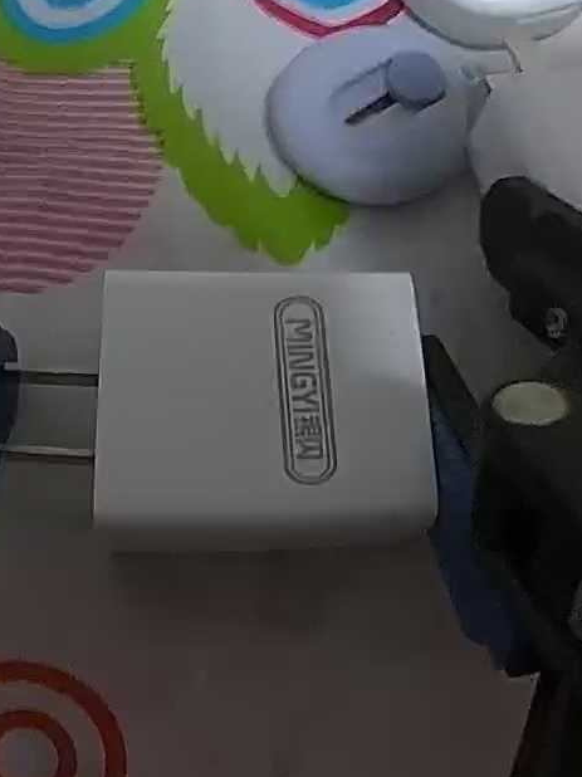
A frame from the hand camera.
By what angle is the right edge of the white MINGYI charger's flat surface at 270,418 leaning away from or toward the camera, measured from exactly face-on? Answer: 6 degrees away
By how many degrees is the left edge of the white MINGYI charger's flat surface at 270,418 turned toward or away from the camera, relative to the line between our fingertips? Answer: 0 degrees
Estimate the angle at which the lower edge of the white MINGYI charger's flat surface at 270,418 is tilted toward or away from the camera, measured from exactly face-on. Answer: 15 degrees toward
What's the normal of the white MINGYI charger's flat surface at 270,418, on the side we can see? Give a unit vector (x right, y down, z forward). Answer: (0.13, -0.29, -0.95)
